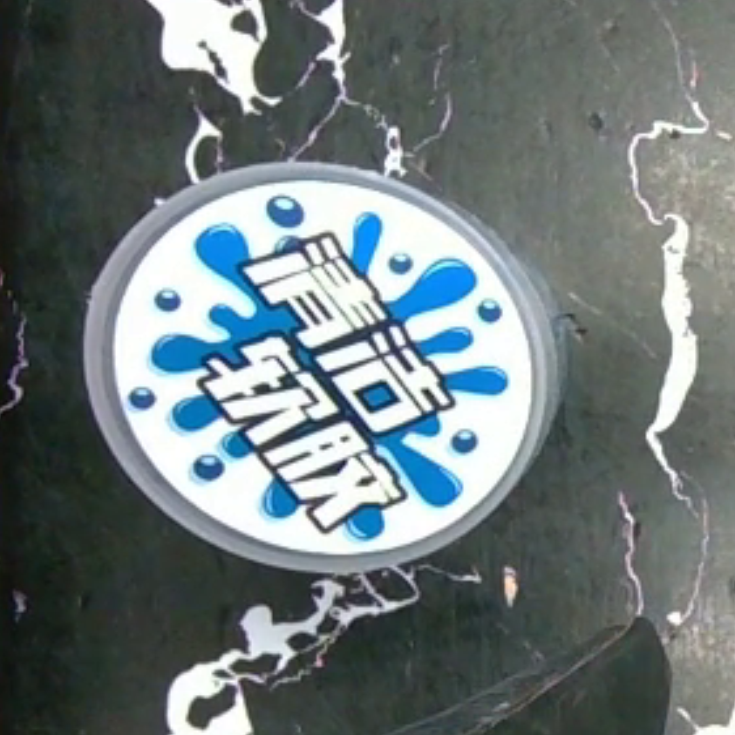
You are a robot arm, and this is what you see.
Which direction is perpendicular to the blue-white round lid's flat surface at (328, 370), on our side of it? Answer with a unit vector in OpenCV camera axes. x=-0.19, y=0.05, z=-0.98
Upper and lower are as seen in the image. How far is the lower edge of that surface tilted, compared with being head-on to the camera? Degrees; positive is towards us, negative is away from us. -3
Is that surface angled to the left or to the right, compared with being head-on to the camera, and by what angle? 13 degrees left
